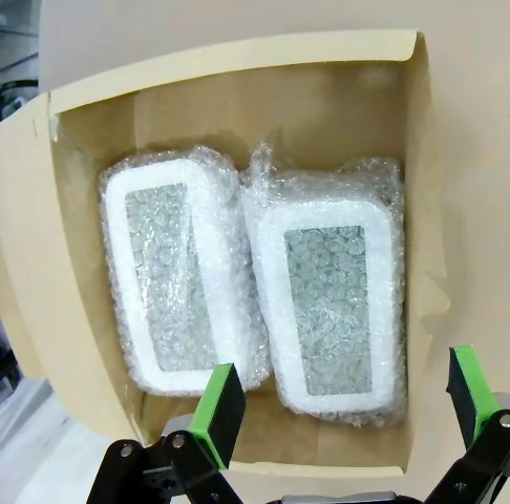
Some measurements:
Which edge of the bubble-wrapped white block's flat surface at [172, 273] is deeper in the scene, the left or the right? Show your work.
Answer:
Normal (right, down, forward): x=-0.12, y=0.17, z=-0.98
Result: The left edge
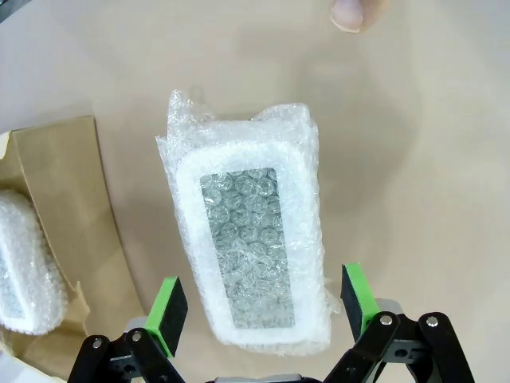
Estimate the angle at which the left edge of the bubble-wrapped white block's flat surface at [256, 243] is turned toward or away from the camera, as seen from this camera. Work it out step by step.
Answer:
Normal (right, down, forward): x=-0.07, y=0.32, z=-0.94
Result: 4° away from the camera
